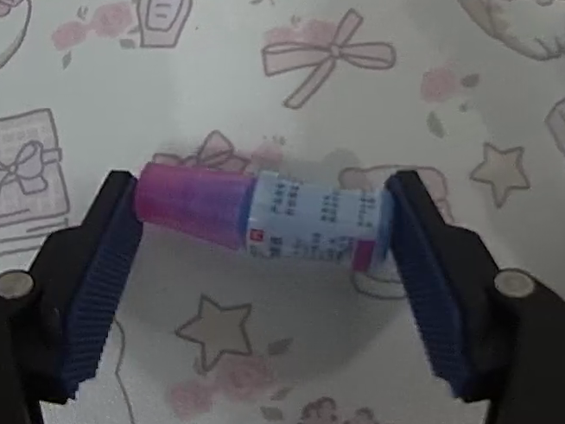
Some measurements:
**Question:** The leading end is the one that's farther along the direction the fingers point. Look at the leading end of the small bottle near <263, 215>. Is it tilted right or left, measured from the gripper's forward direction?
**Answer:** left

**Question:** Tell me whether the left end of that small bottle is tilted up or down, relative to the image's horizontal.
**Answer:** up

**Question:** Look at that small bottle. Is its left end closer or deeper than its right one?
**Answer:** deeper

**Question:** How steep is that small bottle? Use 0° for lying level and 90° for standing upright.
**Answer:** 7°

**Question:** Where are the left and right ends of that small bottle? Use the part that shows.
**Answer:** <137, 186> and <391, 238>

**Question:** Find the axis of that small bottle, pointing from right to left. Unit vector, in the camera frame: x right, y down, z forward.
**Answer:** (-0.97, -0.20, 0.14)

